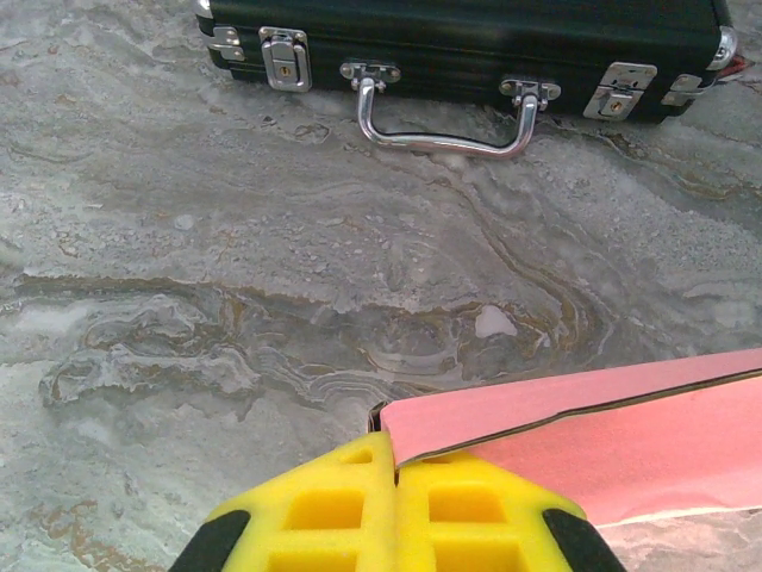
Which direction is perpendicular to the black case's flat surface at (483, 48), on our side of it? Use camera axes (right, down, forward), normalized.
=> (-0.10, 0.87, -0.48)
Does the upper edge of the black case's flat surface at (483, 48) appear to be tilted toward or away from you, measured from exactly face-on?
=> toward
